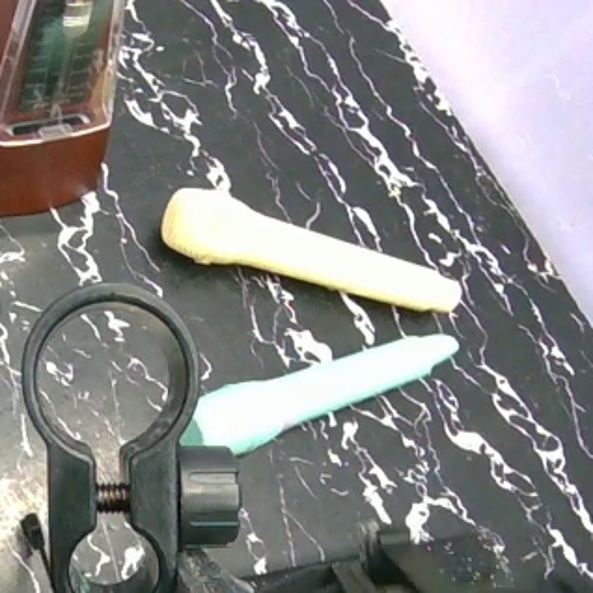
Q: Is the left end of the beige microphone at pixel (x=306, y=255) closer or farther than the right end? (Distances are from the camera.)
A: closer
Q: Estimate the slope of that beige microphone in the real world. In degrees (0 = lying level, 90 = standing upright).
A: 6 degrees
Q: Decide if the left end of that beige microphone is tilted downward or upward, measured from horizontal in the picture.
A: up
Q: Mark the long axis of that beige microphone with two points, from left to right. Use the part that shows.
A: (x=165, y=214) and (x=457, y=301)
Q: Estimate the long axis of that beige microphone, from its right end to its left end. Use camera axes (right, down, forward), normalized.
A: (-0.81, -0.25, -0.53)
